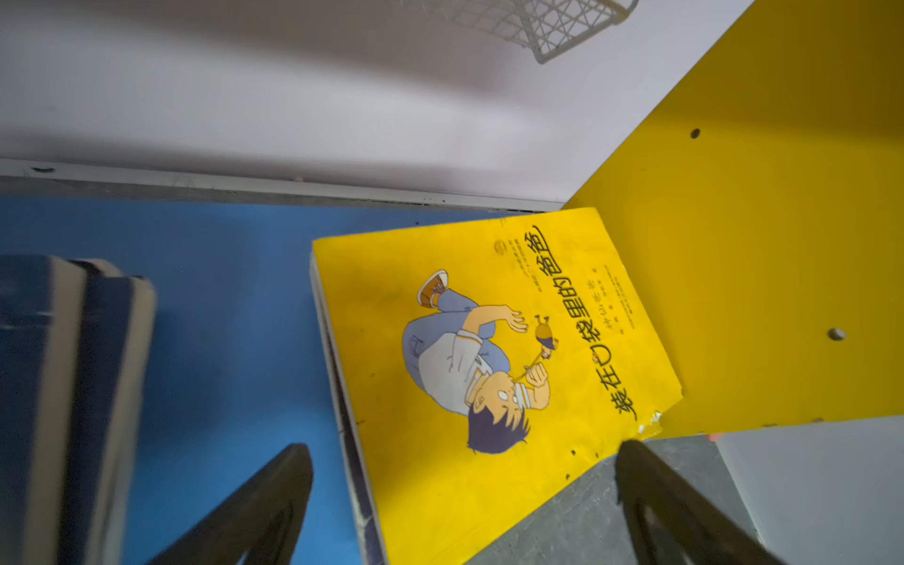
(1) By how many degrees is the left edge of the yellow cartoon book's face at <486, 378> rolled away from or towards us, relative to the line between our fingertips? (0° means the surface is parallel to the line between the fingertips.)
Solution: towards us by 24 degrees
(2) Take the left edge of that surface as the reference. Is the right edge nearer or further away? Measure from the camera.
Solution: further away
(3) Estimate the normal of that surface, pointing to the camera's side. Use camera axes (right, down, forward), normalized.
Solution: (0.41, -0.31, -0.86)
